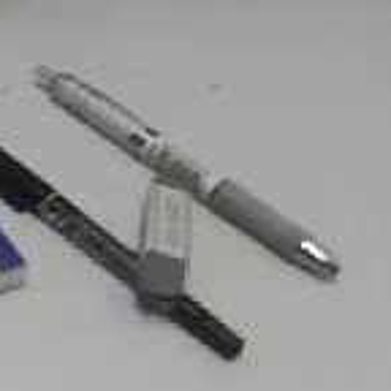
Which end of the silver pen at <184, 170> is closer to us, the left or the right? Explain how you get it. Ends: right <337, 273>; left <36, 69>
Axis, left to right (right, down, forward): (0.77, 0.55, -0.33)
Result: the right end
